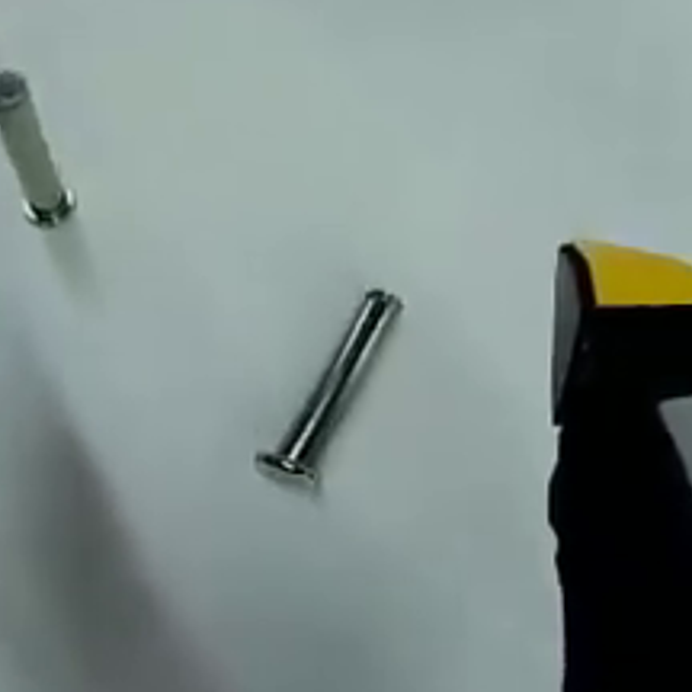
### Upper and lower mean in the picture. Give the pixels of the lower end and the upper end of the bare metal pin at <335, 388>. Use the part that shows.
<281, 482> and <384, 291>

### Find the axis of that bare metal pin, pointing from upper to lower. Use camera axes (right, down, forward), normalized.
(-0.41, 0.85, -0.33)

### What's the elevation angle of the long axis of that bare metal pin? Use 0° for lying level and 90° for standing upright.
3 deg

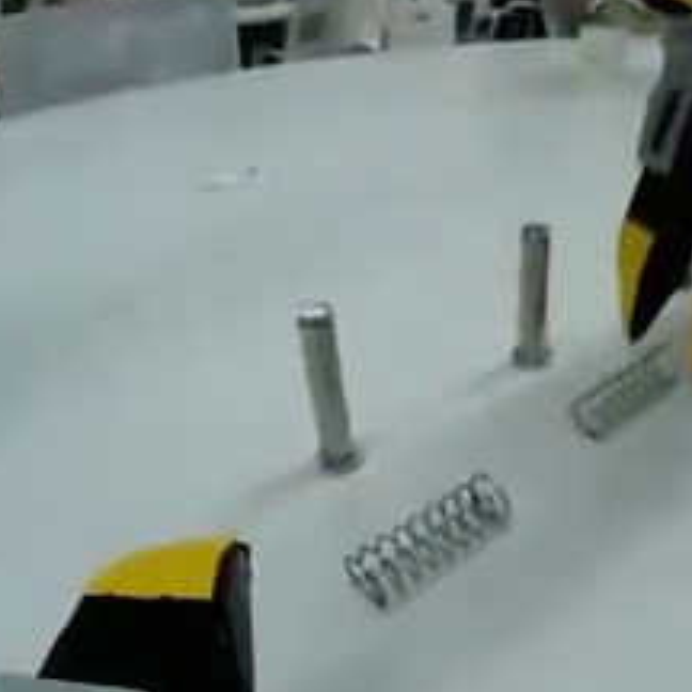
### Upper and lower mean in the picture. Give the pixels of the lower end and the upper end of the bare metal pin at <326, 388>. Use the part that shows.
<344, 472> and <313, 304>

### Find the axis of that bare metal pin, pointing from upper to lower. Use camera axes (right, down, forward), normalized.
(0.11, 0.85, 0.52)

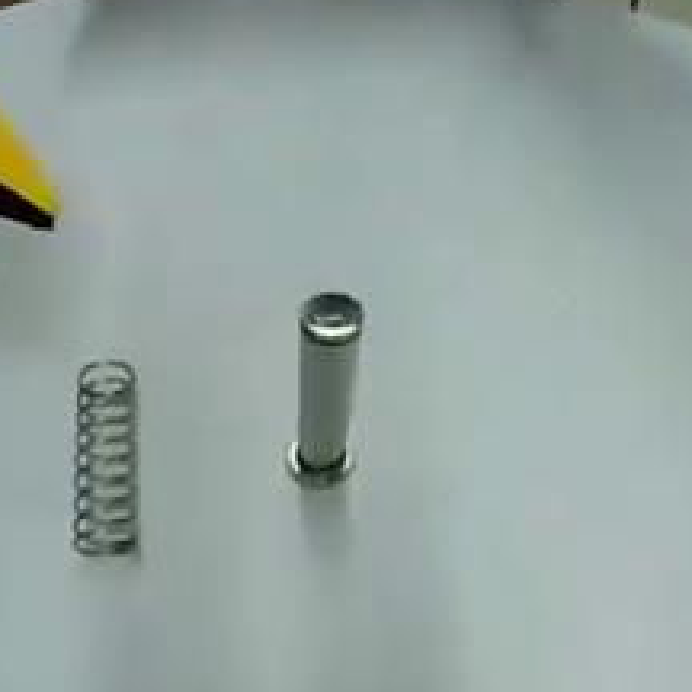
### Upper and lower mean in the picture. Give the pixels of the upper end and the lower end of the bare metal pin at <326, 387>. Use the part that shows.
<332, 292> and <319, 482>

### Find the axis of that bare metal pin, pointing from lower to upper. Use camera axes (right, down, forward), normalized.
(0.06, -0.61, -0.79)

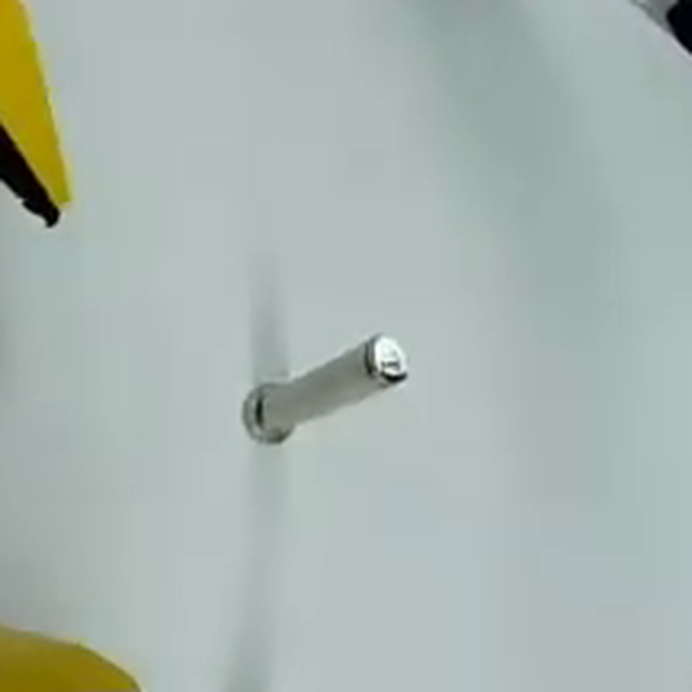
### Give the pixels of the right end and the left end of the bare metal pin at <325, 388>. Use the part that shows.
<404, 349> and <245, 424>

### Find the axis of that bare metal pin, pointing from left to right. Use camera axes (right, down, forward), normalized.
(0.57, -0.29, -0.77)

